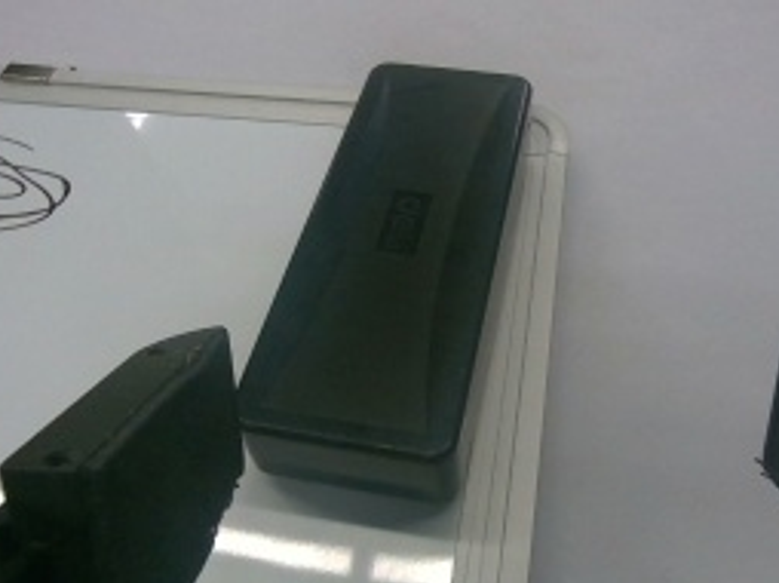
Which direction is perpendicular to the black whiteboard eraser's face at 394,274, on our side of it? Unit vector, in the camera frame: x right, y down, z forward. x=-0.10, y=-0.61, z=-0.78
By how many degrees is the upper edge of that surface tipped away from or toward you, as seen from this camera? 40° away from me
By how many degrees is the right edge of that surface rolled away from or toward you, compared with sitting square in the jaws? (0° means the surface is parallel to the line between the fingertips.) 1° toward me
